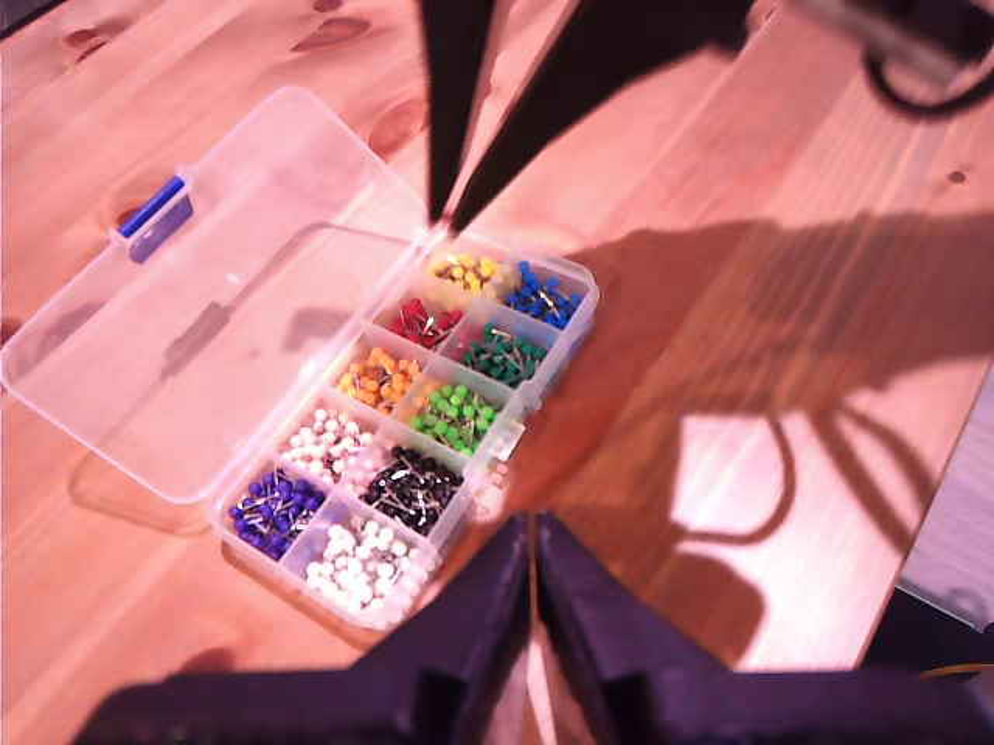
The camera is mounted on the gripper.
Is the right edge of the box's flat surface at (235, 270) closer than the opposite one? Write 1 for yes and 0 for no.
1
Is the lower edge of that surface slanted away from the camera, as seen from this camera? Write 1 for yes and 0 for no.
0
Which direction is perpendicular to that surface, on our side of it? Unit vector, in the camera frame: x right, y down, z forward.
[-0.16, -0.56, -0.82]
